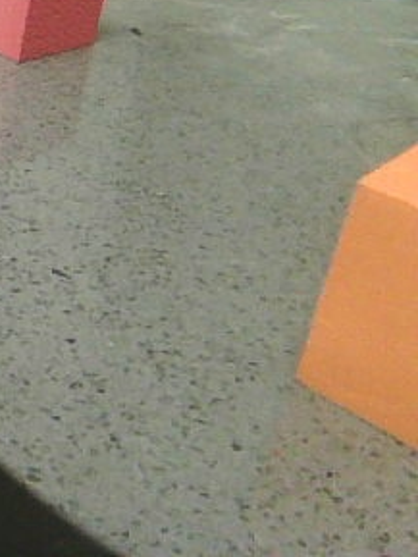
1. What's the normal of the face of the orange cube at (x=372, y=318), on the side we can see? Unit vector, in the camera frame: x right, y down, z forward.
[-0.50, 0.33, -0.80]
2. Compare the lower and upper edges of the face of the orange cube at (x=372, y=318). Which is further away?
lower
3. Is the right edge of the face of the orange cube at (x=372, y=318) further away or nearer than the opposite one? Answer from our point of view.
nearer
